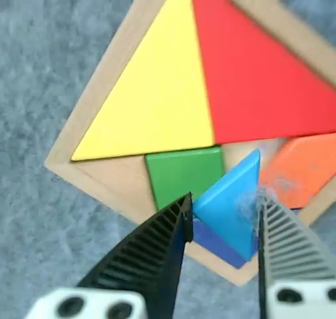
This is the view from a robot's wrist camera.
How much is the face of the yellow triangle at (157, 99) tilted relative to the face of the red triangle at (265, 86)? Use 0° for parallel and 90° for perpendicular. 1°
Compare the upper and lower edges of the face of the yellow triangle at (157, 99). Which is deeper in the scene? lower
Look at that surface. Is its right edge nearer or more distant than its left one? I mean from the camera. nearer
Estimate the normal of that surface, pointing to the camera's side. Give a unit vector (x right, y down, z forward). (-0.21, 0.36, -0.91)
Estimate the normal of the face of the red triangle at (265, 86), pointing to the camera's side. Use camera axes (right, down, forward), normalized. (-0.19, 0.36, -0.91)
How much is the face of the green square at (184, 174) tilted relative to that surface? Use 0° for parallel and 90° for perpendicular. 3°
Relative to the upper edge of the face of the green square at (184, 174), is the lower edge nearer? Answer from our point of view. nope
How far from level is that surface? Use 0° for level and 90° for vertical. 2°
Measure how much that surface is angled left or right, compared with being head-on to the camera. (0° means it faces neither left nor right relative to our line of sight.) left by 9°
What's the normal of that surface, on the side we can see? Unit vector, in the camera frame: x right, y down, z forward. (-0.19, 0.41, -0.89)
